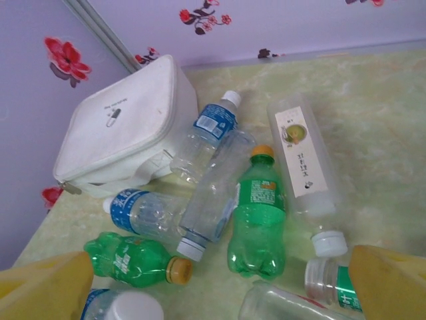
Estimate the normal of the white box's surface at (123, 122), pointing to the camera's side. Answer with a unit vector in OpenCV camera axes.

[-0.45, -0.52, -0.72]

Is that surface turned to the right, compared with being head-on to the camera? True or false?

False

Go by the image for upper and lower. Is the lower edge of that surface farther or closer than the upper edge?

Closer

